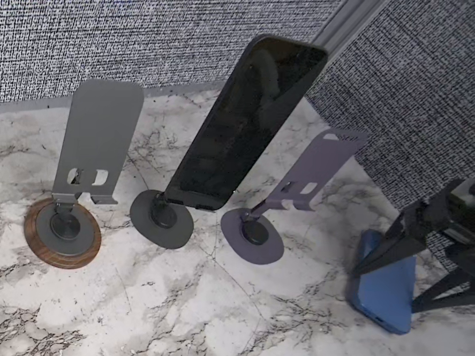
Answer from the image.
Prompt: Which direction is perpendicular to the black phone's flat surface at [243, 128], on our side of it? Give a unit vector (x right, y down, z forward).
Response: (0.40, 0.52, -0.76)

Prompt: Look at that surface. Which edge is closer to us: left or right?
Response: Left

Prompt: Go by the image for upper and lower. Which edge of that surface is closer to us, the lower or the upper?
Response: Upper

